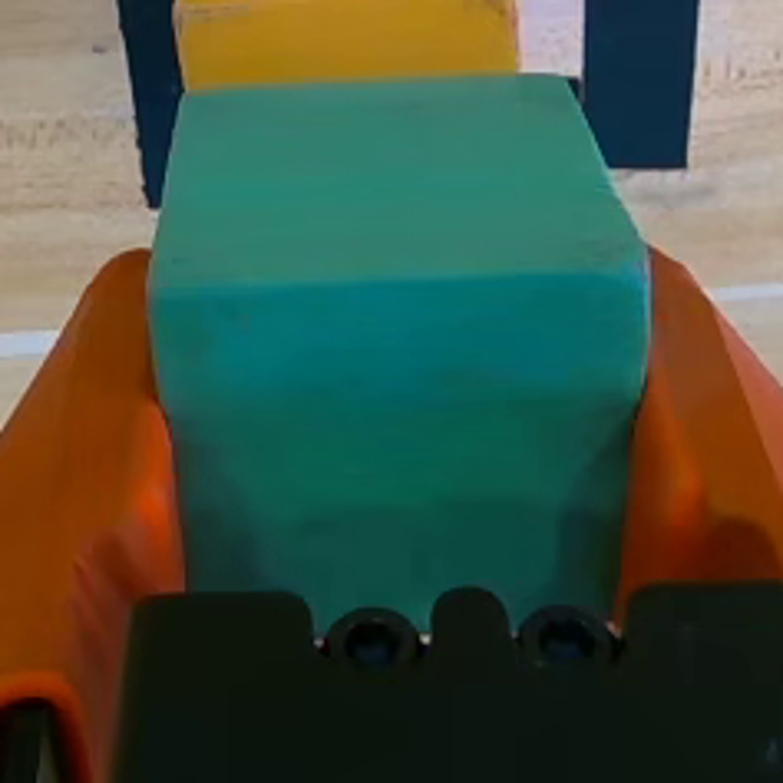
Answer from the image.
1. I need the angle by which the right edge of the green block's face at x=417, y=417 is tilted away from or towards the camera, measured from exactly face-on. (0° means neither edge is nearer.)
Away by 4°.
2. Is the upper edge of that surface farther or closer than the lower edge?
Closer.
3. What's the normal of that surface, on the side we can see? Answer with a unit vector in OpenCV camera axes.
x=0.04, y=0.55, z=-0.84
